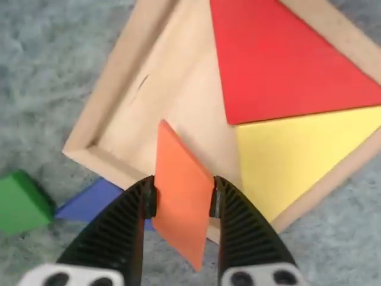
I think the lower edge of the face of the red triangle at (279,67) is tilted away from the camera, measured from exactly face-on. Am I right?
Yep.
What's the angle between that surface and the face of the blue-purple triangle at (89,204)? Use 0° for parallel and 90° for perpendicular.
5°.
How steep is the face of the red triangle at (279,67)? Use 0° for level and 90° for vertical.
3°.
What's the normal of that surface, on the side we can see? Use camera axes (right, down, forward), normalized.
x=0.00, y=0.46, z=-0.89
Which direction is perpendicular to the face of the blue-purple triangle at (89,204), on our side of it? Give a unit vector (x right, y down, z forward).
x=0.02, y=0.54, z=-0.84
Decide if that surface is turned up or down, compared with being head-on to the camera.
Down.
